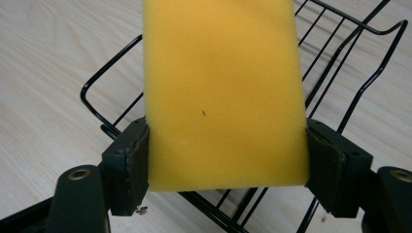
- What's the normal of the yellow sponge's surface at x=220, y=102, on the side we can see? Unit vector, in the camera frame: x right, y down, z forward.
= (0.00, -0.06, -1.00)
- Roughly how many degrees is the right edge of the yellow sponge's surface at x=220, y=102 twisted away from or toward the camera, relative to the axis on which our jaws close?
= 0 degrees.
